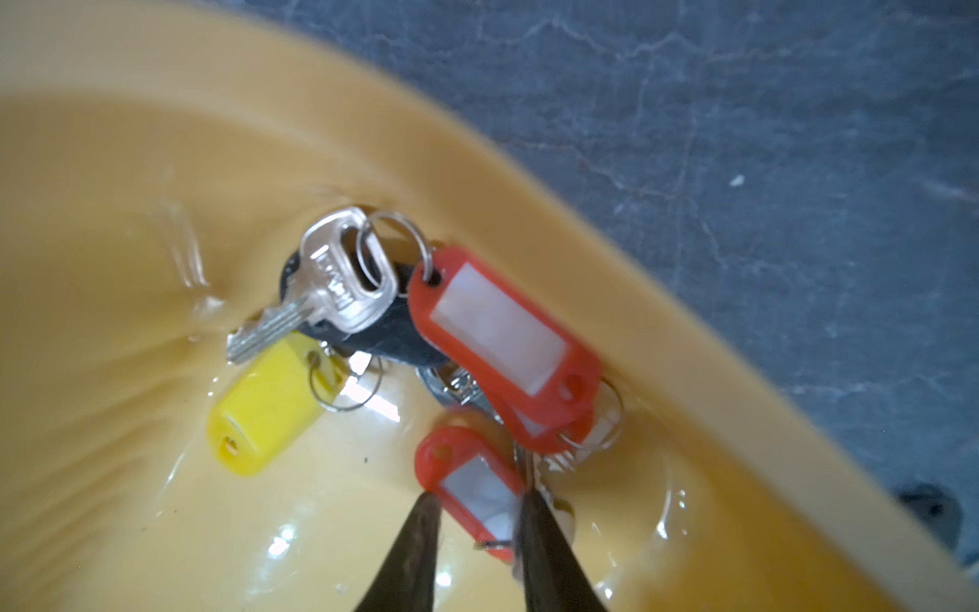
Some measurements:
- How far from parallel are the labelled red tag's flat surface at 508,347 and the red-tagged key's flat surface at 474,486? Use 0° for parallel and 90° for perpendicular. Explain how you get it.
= Normal (right, down, forward): (0.14, -0.04, -0.99)
Other normal: (-0.03, 0.05, -1.00)
Result: 11 deg
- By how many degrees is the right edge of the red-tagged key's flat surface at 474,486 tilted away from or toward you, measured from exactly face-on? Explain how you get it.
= Normal (right, down, forward): (-0.03, 0.05, -1.00)
Result: 5 deg toward
